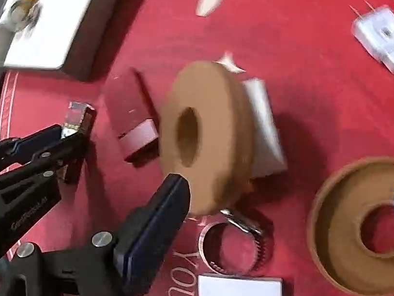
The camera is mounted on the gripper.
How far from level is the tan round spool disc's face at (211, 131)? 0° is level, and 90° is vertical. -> 40°
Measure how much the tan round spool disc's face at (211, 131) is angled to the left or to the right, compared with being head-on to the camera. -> to the left by 58°
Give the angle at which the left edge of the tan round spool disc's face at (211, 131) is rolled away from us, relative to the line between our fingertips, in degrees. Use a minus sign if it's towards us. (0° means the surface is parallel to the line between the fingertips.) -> 43
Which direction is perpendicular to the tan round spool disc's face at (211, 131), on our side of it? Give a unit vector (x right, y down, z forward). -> x=-0.87, y=-0.03, z=-0.49
